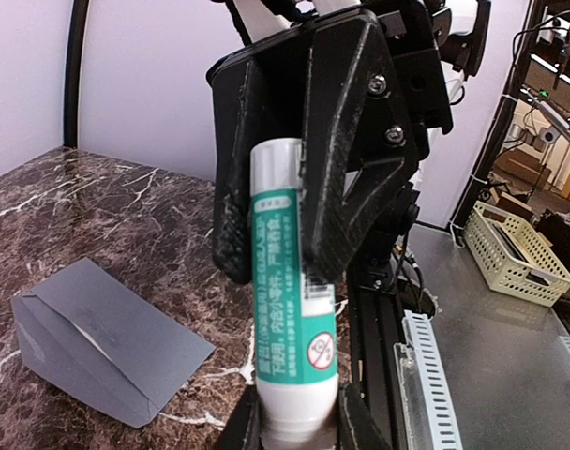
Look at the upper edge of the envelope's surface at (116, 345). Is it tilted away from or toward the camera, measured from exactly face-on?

Away from the camera

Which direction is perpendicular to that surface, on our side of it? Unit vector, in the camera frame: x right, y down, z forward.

[0.23, -0.84, -0.49]

